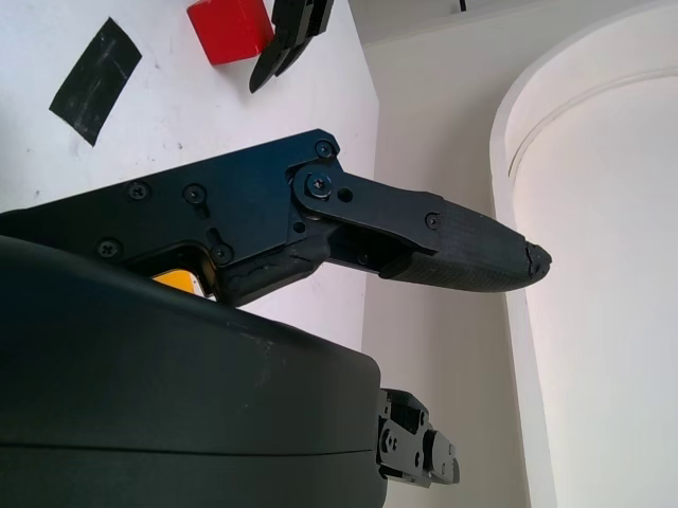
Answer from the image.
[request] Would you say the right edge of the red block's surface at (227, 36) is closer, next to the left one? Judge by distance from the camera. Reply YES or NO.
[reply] YES
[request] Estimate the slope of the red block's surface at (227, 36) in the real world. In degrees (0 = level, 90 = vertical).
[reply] 86°
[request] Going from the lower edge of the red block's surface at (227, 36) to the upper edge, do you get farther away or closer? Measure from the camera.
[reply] Closer
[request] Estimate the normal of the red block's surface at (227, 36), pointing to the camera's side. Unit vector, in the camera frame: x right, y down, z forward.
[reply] x=-0.10, y=0.71, z=-0.70
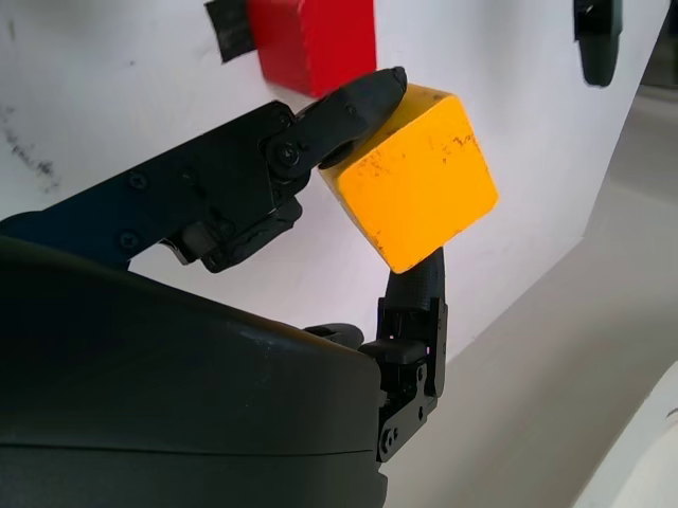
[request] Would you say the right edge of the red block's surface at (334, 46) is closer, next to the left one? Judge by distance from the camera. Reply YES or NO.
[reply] NO
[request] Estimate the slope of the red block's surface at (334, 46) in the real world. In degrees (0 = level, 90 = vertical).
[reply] 1°
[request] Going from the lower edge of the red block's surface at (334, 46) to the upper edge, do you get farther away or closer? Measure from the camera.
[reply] Closer
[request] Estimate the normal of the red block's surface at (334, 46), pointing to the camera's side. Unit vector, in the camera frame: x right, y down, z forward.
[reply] x=0.62, y=0.48, z=-0.62
